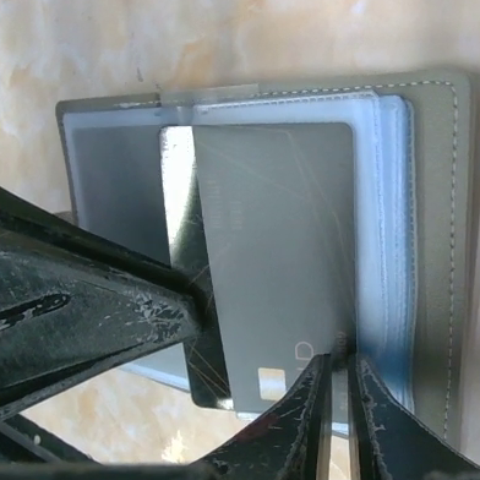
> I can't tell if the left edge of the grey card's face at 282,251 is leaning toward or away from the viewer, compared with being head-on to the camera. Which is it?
Away
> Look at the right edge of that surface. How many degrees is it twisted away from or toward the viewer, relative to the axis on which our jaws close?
Toward by 24°
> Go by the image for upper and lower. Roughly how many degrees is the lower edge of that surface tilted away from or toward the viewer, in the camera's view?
Away by 11°
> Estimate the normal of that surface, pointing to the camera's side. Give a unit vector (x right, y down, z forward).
[-0.58, 0.15, -0.80]
